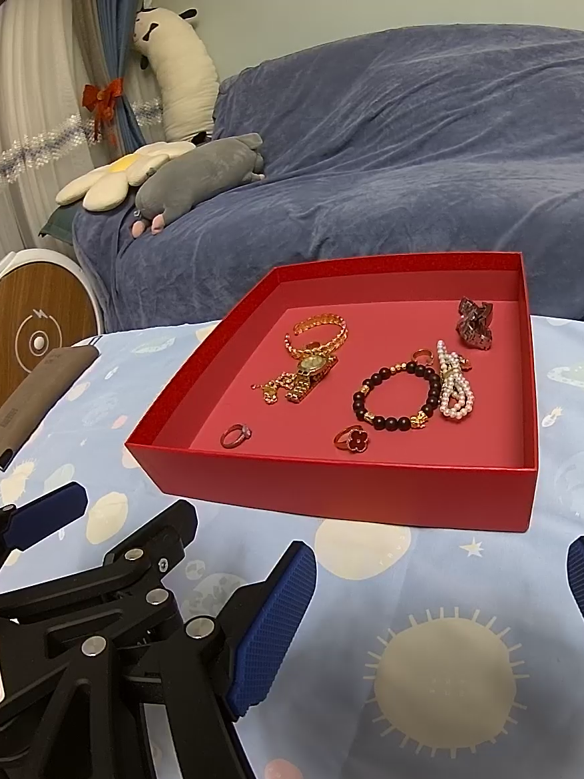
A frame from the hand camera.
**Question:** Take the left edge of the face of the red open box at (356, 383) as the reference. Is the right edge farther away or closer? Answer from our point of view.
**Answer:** Closer.

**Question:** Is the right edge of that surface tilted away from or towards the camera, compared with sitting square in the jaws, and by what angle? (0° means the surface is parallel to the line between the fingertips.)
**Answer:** Towards the camera by 5 degrees.

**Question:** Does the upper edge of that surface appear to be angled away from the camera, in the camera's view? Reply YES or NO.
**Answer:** YES

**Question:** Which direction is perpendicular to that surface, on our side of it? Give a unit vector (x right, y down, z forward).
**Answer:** (-0.32, -0.75, -0.58)

